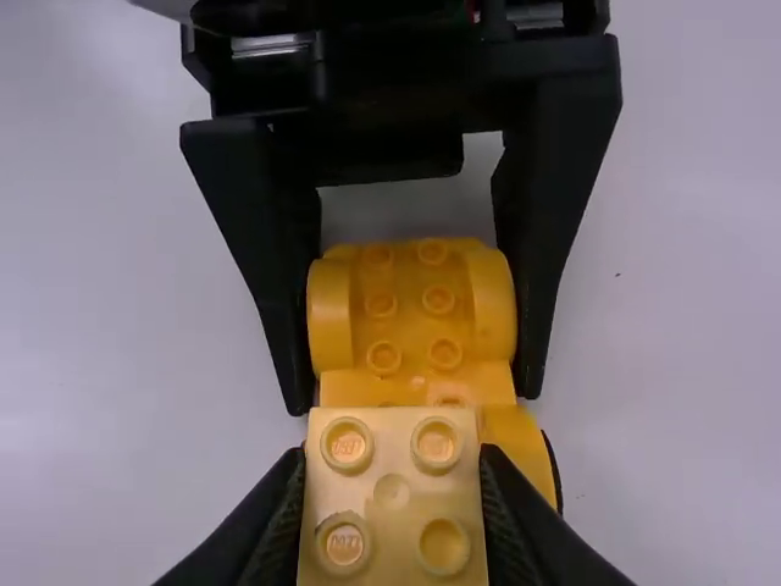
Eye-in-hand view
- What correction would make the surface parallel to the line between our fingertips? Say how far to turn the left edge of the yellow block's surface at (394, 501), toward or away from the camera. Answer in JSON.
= {"turn": "away", "degrees": 1}
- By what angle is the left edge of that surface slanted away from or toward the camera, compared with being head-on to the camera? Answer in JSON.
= {"direction": "toward", "degrees": 1}
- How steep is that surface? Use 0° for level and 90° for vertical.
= 3 deg
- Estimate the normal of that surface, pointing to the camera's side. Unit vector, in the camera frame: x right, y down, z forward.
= x=0.01, y=-0.52, z=-0.86
